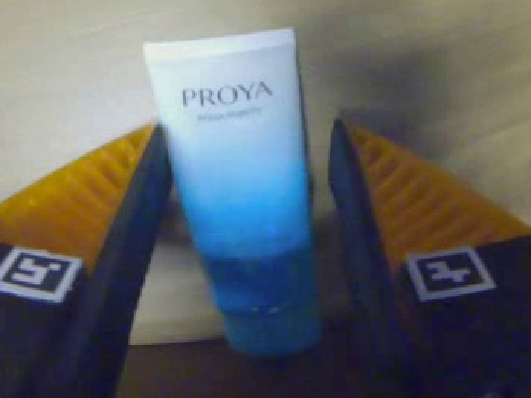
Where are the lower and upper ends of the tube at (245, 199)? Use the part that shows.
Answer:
(271, 357) and (224, 35)
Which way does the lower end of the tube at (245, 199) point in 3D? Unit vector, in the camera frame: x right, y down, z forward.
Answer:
[0.09, 0.89, 0.44]
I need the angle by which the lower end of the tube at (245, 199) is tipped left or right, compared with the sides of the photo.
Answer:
8° right
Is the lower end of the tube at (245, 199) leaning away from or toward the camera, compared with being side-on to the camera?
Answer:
away
